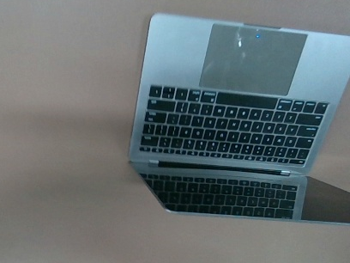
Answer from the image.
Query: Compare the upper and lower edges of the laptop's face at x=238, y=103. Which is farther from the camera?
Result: the lower edge
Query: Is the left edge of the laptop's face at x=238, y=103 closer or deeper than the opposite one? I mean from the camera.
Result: closer
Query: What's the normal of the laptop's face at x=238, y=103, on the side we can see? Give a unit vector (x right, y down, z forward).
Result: [0.30, 0.30, -0.91]
